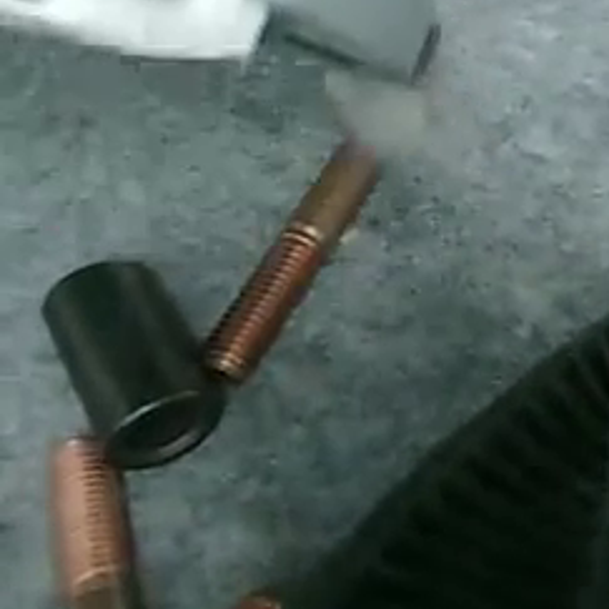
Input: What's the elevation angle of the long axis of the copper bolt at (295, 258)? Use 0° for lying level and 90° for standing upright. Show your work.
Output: Ends: upper (368, 149); lower (217, 375)
Axis, lower to upper (right, down, forward): x=0.46, y=-0.81, z=0.36
Up: x=-0.23, y=-0.57, z=-0.79
Result: 4°
